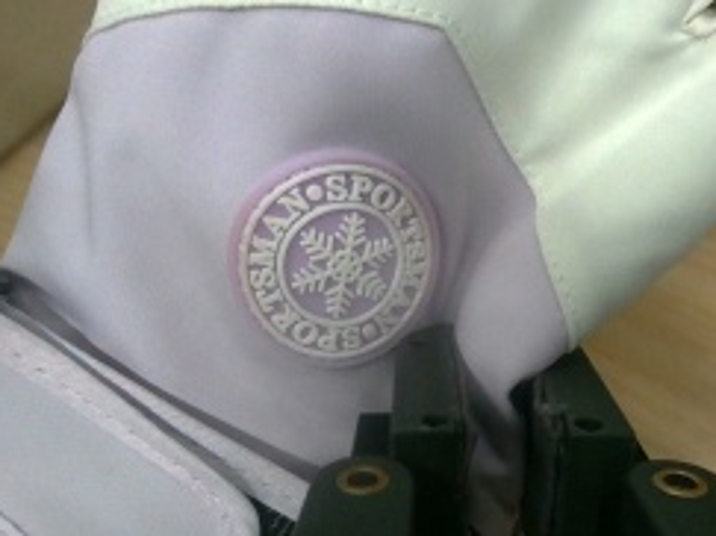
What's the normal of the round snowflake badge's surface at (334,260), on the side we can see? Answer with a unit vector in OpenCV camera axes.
[0.04, 0.15, -0.99]

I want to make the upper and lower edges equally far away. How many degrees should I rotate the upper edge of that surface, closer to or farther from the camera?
Turn it 8 deg farther from the camera.

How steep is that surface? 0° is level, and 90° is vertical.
45 deg.

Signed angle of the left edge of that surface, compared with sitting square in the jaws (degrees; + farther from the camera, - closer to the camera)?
-8

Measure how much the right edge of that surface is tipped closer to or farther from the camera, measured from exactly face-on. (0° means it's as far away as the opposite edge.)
0 deg.

